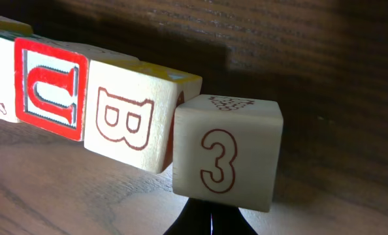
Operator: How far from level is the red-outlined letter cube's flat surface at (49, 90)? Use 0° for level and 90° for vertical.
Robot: 2 degrees
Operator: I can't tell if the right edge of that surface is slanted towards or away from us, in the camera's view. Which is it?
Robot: towards
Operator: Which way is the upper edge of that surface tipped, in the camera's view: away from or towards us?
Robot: towards
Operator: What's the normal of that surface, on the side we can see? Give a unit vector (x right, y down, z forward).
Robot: [-0.31, 0.20, -0.93]
